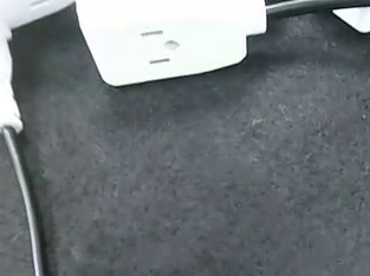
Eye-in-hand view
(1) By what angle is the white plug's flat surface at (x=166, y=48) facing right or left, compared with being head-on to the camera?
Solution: 9° right
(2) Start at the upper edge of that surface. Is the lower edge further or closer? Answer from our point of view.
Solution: further
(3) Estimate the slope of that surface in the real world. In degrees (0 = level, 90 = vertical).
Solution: 82°
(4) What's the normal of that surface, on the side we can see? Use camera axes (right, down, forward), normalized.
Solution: [0.14, 0.77, -0.62]
